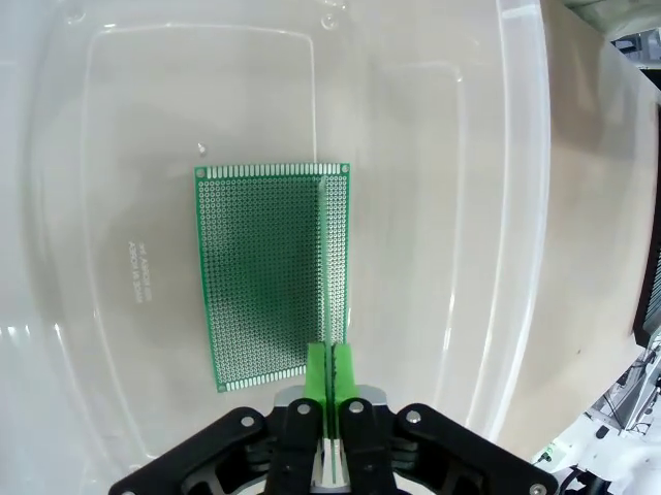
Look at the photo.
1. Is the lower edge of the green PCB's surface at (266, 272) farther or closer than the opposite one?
farther
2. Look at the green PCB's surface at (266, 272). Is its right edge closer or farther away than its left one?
farther away
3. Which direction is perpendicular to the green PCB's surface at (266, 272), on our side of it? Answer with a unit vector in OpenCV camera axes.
(0.44, 0.22, -0.87)
